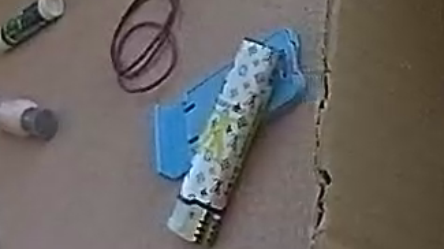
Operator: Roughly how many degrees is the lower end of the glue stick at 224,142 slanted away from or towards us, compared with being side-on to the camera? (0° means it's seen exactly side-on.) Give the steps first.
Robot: Ends: lower 188,241; upper 263,43
Axis, upper to lower (right, down, forward): (-0.37, 0.93, 0.03)
Result: away by 3°
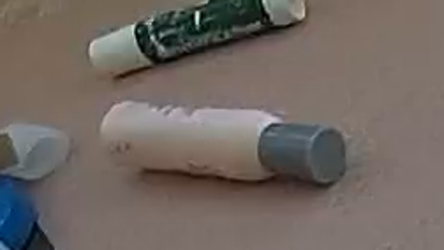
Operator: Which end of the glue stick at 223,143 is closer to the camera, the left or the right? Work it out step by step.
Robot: Ends: left 100,133; right 345,159
Axis, right to left (right, down, forward): (-0.78, -0.07, 0.63)
Result: right
